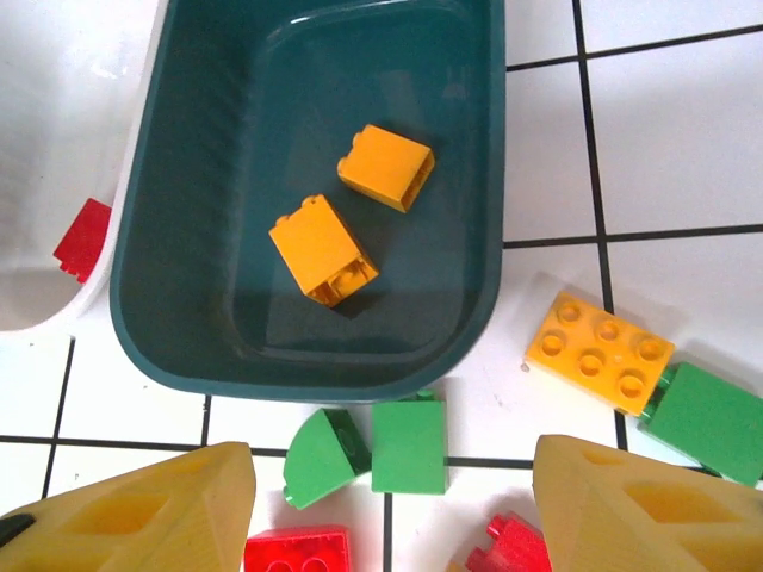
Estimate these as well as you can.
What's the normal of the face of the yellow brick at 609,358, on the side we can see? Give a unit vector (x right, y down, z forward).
x=-0.29, y=-0.24, z=-0.93
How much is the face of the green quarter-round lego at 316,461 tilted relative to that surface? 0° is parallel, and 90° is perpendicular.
2°
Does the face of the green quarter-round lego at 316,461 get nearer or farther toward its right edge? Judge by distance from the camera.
nearer
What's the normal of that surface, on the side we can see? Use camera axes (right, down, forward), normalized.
x=-0.26, y=-0.25, z=-0.93
